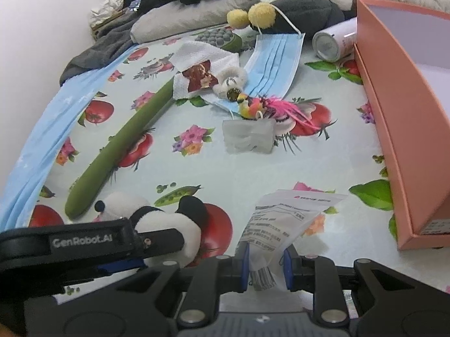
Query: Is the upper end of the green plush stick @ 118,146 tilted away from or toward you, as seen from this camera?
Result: Away.
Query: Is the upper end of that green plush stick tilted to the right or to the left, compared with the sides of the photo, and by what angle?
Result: Right by 39°.
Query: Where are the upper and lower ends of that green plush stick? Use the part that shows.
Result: 177,83 and 68,216
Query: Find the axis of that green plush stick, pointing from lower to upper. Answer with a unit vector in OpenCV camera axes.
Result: (0.51, -0.76, 0.41)
